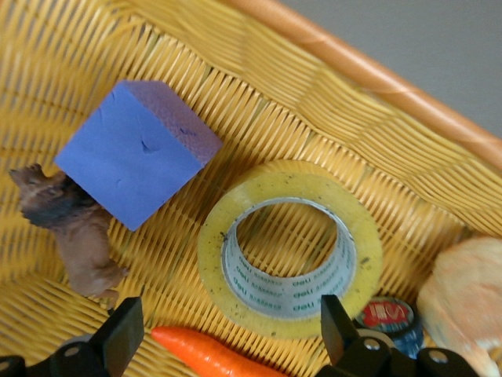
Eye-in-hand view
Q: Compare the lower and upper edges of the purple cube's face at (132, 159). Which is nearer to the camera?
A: upper
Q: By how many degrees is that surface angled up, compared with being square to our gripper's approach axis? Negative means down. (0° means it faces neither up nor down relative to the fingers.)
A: -12
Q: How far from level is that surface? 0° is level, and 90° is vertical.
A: 4 degrees
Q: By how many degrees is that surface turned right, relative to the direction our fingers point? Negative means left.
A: -3
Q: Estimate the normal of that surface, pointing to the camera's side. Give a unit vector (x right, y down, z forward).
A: [-0.04, 0.31, -0.95]
